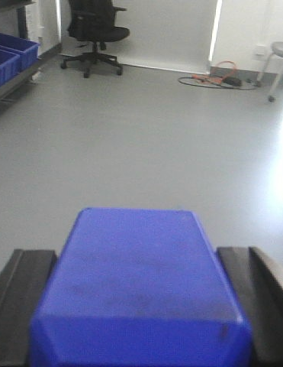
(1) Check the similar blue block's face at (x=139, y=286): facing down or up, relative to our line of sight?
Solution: Up
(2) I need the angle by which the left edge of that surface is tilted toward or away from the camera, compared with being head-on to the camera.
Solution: Toward by 1 degree
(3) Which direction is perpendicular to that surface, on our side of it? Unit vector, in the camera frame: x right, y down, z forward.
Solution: [0.01, -0.93, -0.37]
